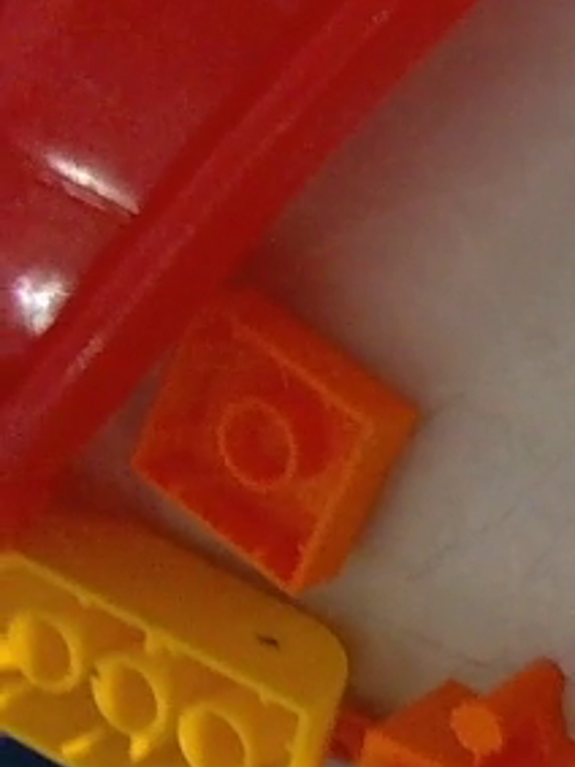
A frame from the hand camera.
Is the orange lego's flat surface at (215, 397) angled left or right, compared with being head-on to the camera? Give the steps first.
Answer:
Normal (right, down, forward): (-0.57, 0.27, -0.77)
Result: left
